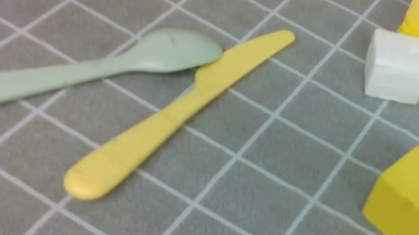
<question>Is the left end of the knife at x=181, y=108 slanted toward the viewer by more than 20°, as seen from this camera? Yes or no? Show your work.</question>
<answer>Ends: left x=73, y=197; right x=284, y=22
Axis, right to left (right, down, forward): [-0.59, 0.53, -0.61]
Result: Yes.</answer>
